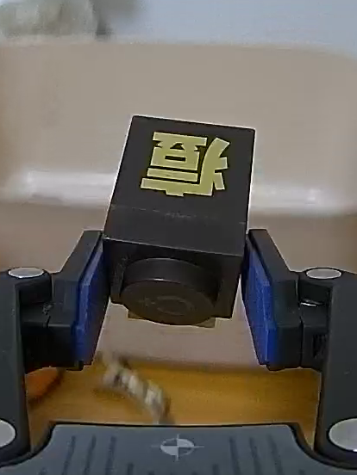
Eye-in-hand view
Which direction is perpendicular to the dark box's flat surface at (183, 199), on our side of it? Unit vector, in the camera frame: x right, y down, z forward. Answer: (0.06, -0.54, -0.84)
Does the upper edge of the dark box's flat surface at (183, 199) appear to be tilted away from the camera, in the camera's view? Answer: yes
